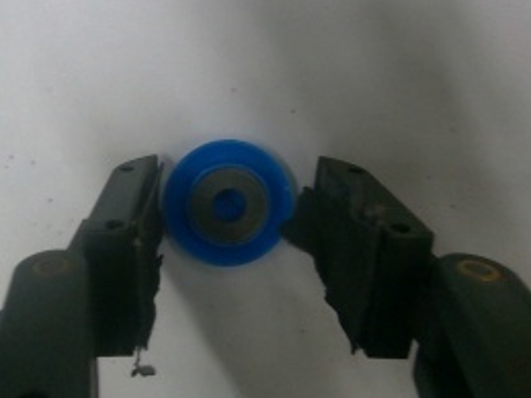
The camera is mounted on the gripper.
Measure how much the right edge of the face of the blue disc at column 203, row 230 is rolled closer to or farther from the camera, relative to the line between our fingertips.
0°
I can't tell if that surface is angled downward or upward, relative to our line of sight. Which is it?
Downward
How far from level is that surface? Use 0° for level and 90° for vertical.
1°
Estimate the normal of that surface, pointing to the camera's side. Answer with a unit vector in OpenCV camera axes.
(0.17, 0.19, -0.97)
